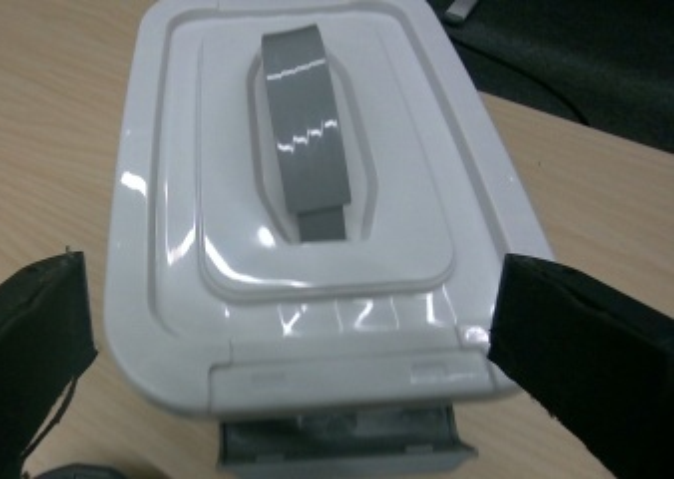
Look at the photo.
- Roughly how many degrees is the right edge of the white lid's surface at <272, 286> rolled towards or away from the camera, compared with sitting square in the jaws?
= Towards by 1 degree
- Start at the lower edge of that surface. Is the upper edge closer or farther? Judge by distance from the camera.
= Farther
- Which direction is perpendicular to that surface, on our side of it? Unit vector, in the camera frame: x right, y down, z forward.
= [0.17, -0.53, -0.83]
